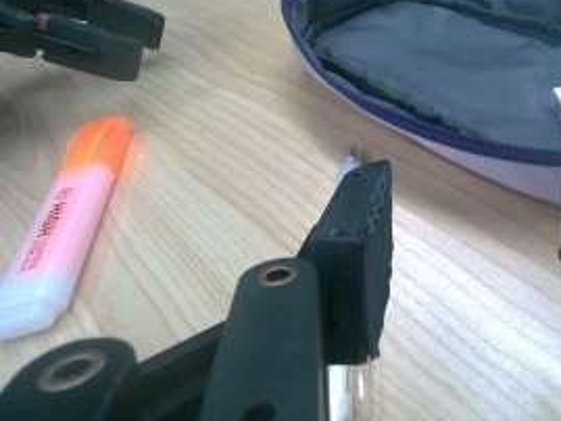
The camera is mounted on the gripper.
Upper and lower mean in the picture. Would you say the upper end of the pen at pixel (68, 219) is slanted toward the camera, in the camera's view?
no
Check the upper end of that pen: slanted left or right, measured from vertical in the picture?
right
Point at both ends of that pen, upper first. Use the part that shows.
(108, 113) and (21, 339)
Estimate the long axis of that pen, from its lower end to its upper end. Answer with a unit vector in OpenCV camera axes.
[-0.04, -0.75, 0.67]
